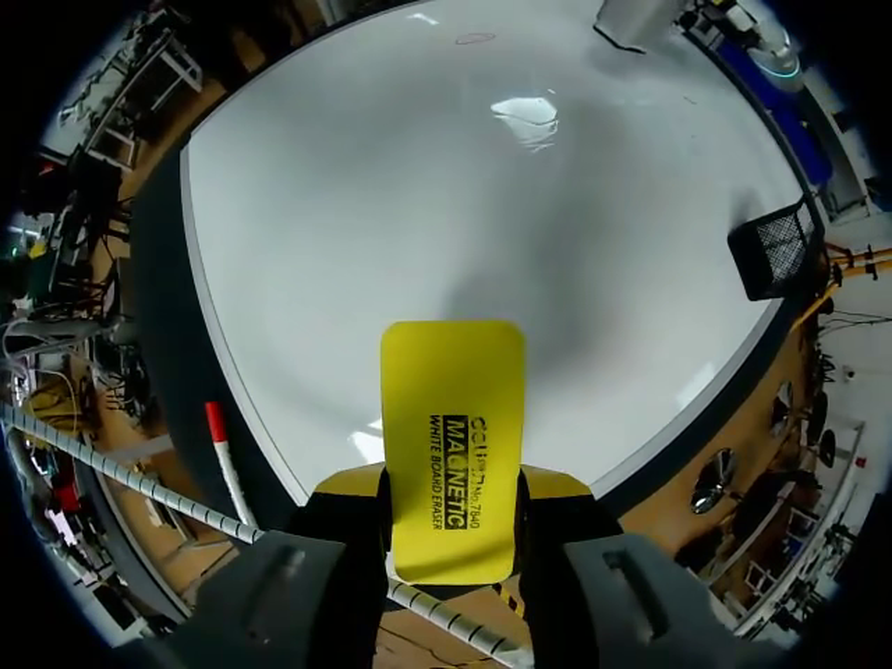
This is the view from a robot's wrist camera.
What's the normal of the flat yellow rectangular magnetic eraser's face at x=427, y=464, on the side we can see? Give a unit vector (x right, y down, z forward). x=0.00, y=-0.10, z=-1.00
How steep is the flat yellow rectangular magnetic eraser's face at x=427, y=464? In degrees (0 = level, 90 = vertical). 6°
